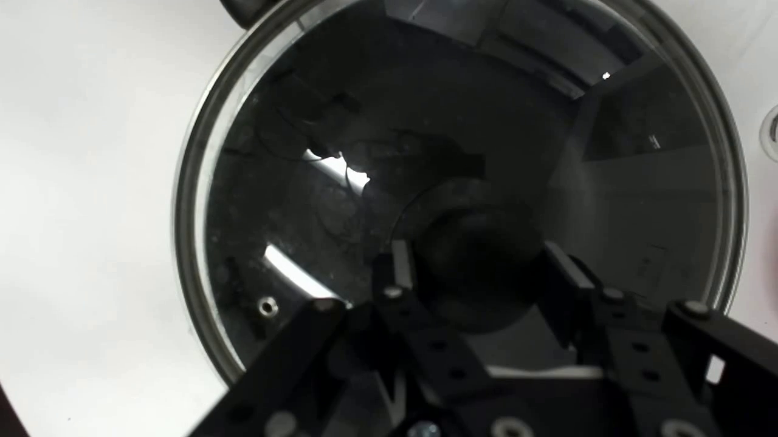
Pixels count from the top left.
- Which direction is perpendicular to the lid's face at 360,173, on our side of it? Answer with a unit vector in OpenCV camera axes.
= [0.04, 0.08, -1.00]
